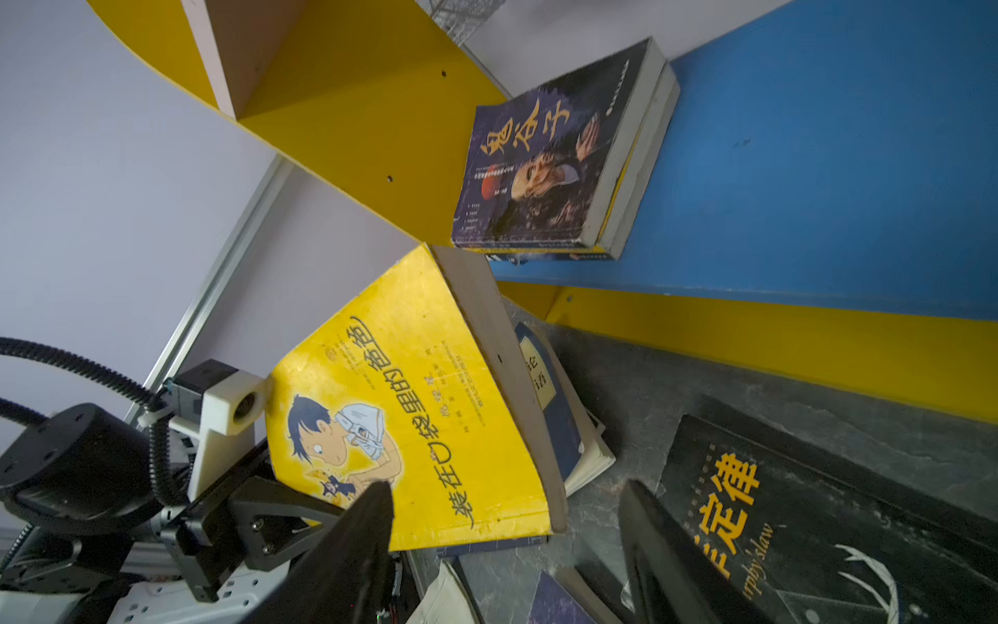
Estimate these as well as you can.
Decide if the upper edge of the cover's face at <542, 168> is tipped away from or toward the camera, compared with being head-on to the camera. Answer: Away
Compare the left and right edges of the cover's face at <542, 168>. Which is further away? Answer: Left
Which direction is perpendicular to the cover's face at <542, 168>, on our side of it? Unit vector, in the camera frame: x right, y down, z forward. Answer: [-0.77, -0.31, -0.56]
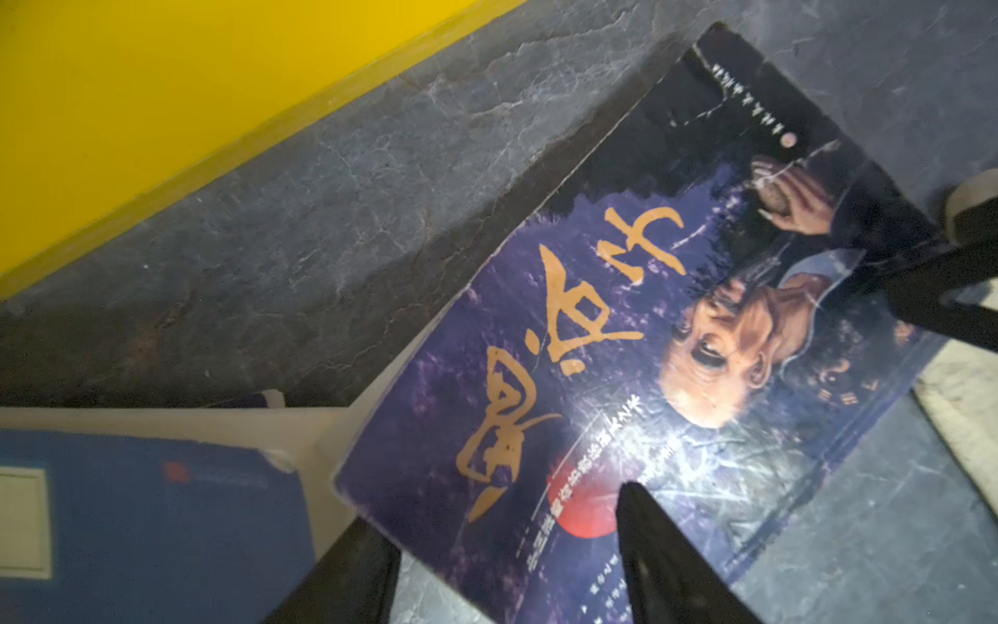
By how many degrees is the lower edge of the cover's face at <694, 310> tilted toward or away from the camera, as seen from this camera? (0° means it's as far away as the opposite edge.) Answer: 4 deg toward
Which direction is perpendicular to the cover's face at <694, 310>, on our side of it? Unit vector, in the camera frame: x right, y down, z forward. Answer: [0.04, -0.06, -1.00]
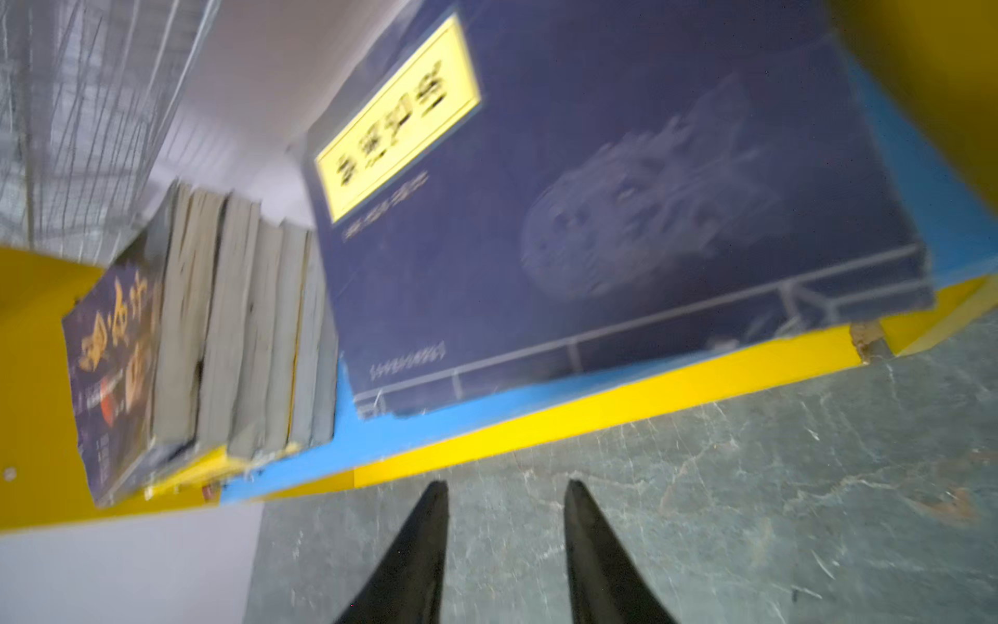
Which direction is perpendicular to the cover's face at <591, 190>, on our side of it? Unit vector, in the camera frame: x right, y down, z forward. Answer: [-0.59, 0.09, -0.80]
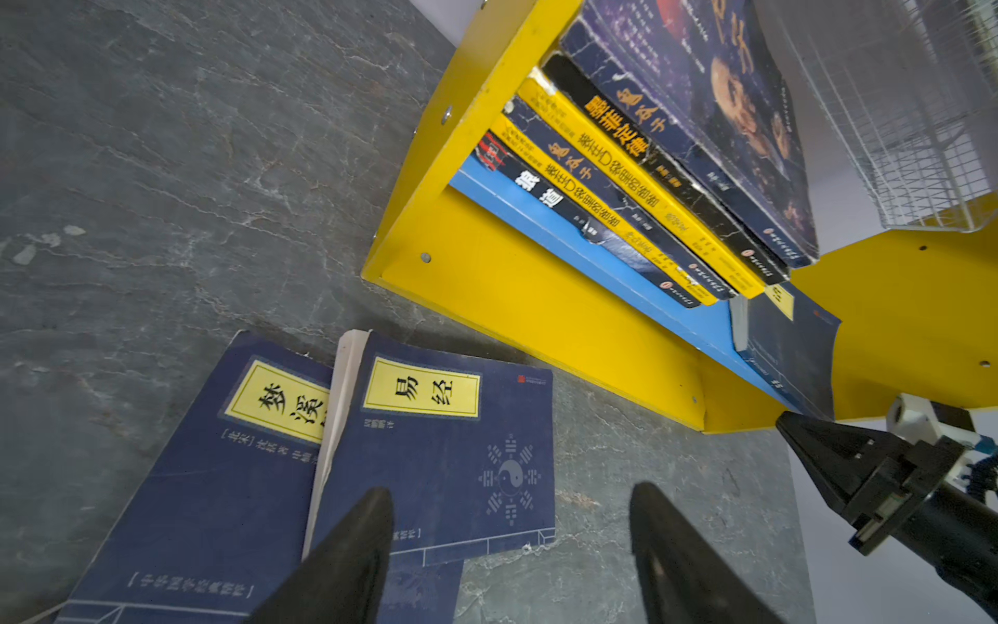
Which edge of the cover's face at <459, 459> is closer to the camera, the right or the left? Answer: Left
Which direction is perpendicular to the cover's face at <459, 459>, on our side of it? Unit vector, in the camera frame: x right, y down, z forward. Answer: [0.62, -0.29, -0.72]
